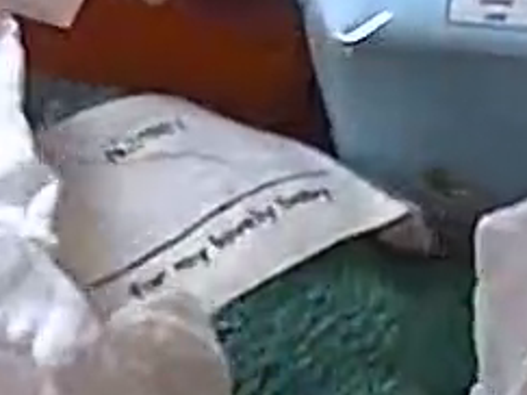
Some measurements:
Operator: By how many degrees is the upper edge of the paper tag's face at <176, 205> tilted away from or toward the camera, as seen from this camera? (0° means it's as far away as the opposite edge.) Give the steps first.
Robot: Normal (right, down, forward): (0.11, -0.71, -0.70)
Result: 45° away from the camera.
